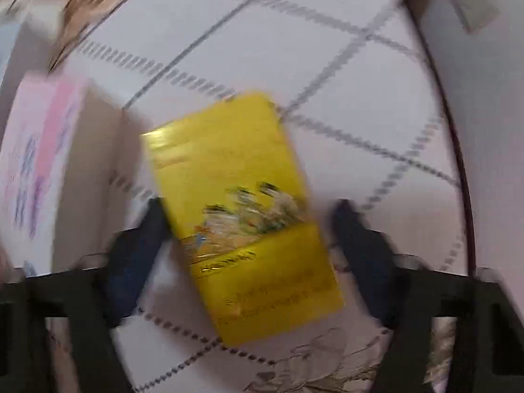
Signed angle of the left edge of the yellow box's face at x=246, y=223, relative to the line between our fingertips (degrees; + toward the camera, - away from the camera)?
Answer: 2
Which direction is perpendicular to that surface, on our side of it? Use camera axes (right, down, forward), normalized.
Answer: [0.08, 0.04, -1.00]
